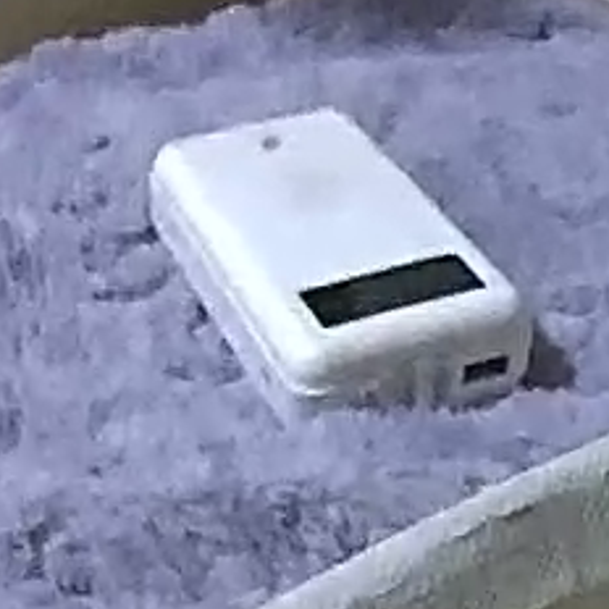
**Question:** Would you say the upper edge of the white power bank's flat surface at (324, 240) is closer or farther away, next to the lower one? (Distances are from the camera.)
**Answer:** Farther away.

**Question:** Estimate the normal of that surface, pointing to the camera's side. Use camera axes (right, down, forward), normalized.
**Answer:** [-0.05, -0.86, -0.50]

